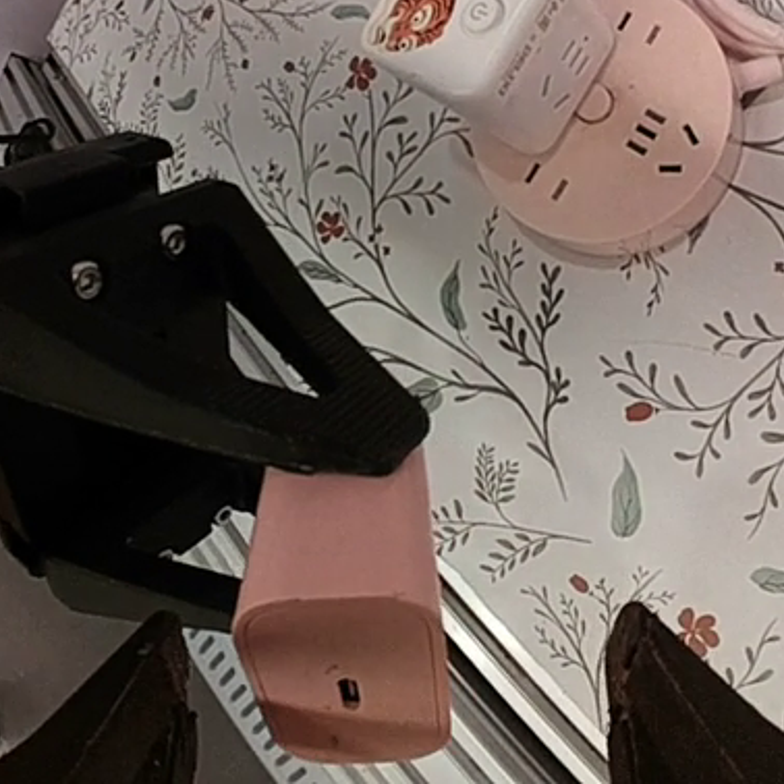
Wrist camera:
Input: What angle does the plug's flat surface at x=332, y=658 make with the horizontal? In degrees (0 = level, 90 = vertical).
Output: 43°
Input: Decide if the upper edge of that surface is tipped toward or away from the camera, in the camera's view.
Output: toward the camera
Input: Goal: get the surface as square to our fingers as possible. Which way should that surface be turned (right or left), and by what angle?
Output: turn it right by 2°
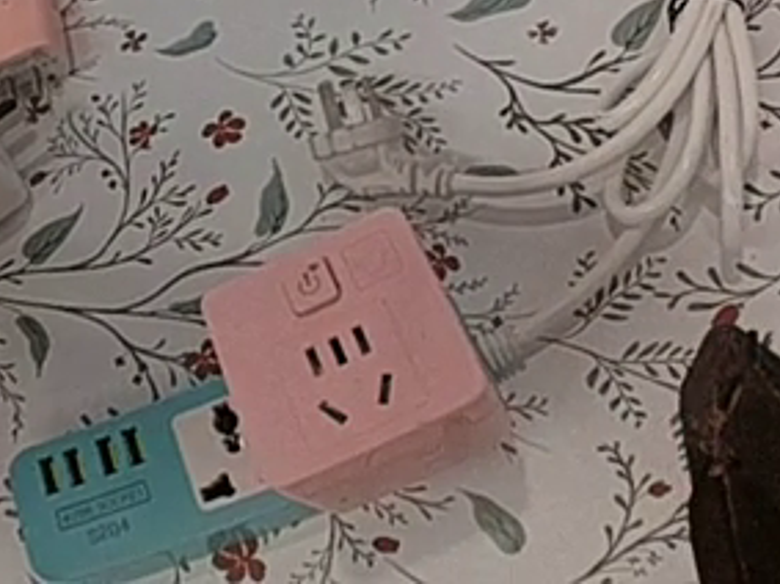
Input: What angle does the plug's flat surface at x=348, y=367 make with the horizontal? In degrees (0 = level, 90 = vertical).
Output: 2°
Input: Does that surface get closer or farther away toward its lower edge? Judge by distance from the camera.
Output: closer
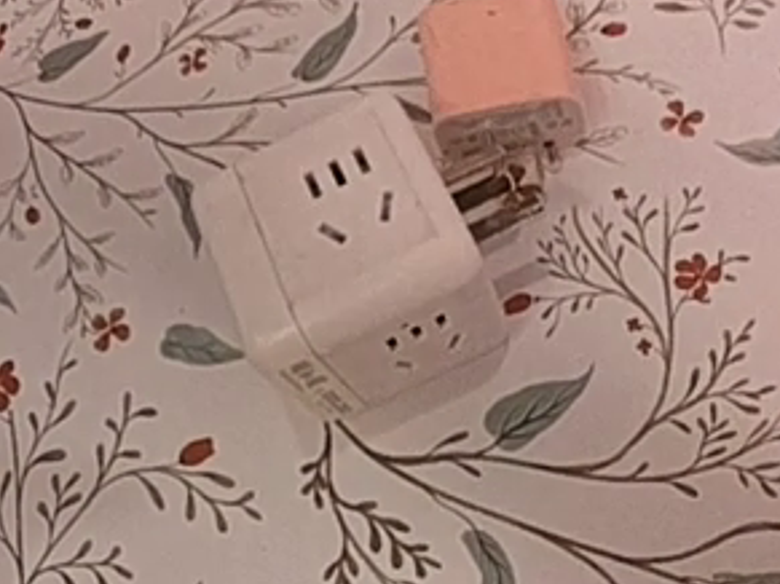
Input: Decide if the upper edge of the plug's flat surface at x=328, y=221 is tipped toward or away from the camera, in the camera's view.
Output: away from the camera
